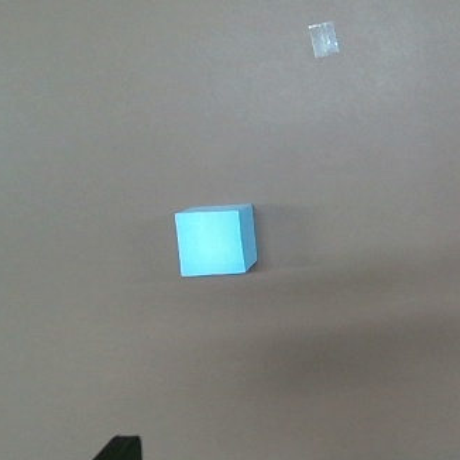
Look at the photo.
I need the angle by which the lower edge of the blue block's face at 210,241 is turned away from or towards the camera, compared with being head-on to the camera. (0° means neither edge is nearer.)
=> 9 deg away
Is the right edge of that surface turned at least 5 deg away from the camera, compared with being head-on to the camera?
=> no
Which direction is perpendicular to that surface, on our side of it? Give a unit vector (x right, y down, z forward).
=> [-0.26, 0.12, -0.96]
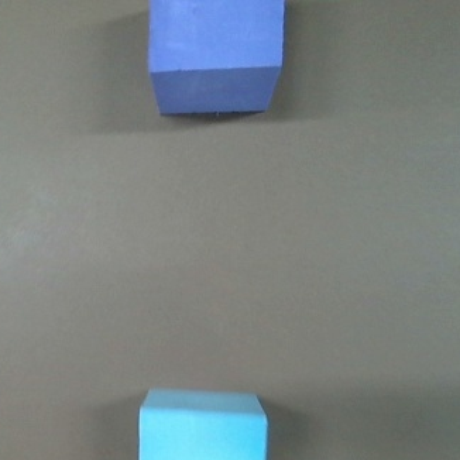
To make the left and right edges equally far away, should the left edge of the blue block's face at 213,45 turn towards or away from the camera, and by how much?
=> 0 deg
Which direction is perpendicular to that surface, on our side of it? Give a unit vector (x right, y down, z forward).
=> [0.05, -0.13, -0.99]
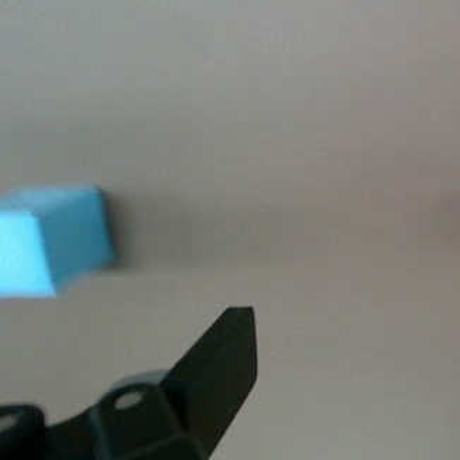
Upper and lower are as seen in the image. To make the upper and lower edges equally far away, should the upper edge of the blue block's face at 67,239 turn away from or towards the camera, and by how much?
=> turn it 3 deg away from the camera
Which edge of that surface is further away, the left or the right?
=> right
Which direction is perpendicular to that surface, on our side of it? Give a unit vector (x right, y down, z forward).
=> [0.89, 0.01, -0.45]
